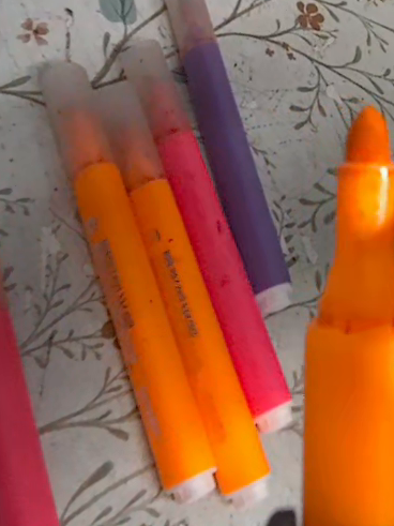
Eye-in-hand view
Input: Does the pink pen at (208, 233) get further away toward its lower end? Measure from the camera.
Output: no
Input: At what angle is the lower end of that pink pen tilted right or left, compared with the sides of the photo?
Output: right by 20°
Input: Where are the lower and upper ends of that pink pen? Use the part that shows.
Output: (279, 430) and (140, 41)
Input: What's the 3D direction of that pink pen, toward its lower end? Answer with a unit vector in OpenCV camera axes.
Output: x=0.35, y=0.91, z=-0.20
